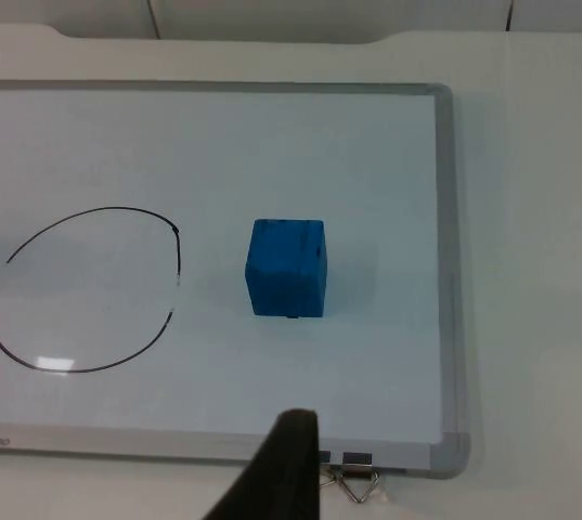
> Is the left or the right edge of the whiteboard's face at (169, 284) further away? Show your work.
Normal (right, down, forward): x=-0.11, y=-0.66, z=-0.75
Result: Left.
